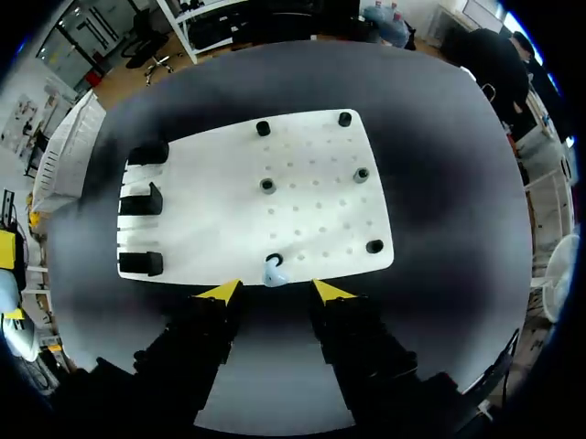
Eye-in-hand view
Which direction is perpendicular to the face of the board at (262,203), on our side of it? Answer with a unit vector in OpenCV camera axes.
x=-0.05, y=-0.17, z=-0.98
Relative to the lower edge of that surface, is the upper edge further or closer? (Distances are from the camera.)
Further.
